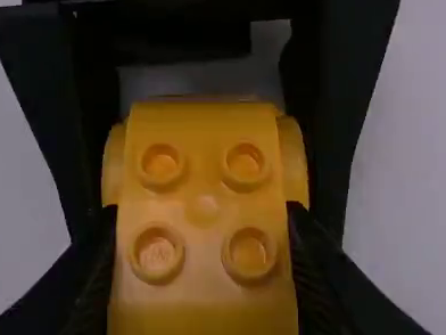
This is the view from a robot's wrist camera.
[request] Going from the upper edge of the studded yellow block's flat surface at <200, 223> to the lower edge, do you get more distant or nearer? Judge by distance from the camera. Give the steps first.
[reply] Normal (right, down, forward): [0.06, -0.33, -0.94]
Result: nearer
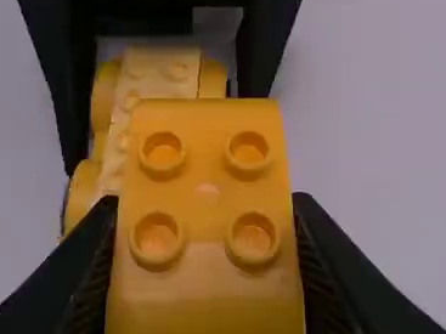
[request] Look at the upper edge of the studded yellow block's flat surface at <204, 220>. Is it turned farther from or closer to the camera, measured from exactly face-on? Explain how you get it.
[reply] Normal (right, down, forward): [0.02, -0.43, -0.90]
Result: farther
